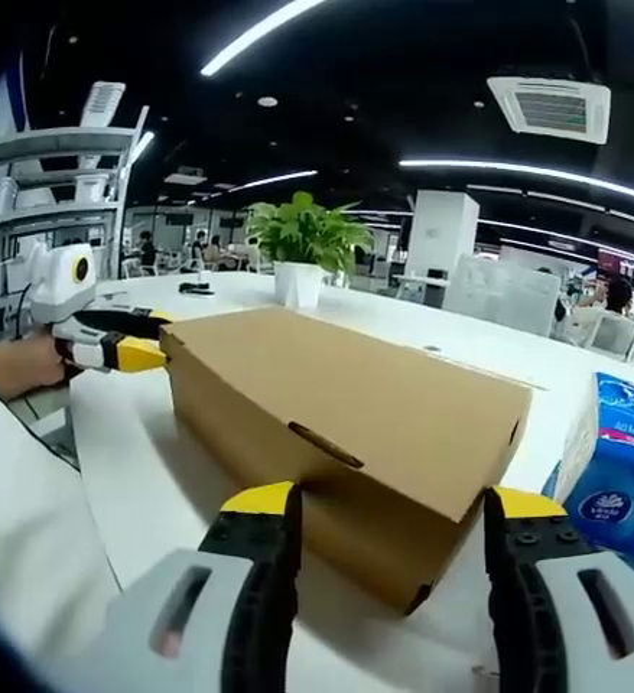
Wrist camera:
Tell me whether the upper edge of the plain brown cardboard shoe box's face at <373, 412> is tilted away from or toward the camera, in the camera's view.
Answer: away
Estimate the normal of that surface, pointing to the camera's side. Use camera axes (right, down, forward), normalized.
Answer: x=0.05, y=-0.94, z=-0.33
